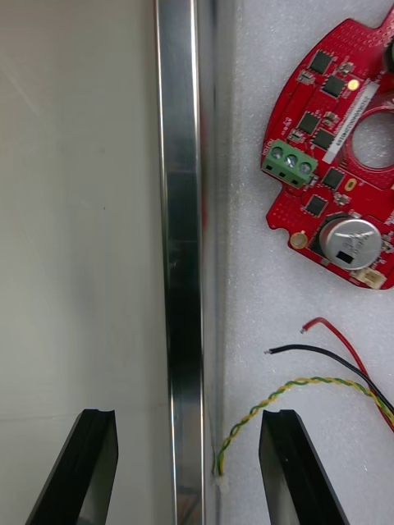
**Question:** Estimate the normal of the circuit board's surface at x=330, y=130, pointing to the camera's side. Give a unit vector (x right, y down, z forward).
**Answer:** [-0.16, 0.19, -0.97]

